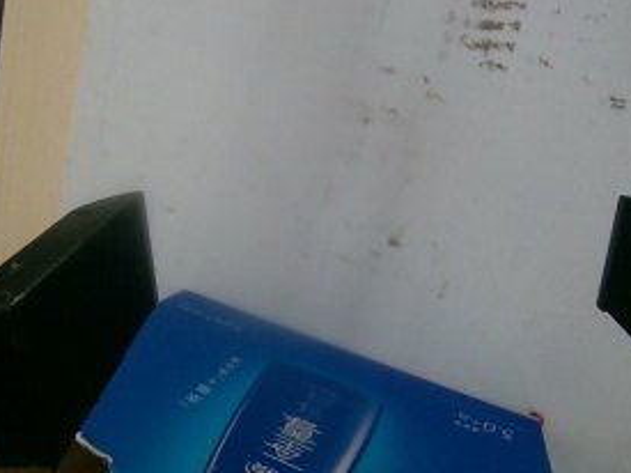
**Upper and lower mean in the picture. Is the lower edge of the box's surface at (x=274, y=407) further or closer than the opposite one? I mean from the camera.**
closer

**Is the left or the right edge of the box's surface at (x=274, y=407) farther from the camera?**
the right edge

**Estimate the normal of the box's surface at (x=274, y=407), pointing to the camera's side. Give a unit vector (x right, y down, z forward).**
[0.24, -0.93, -0.26]

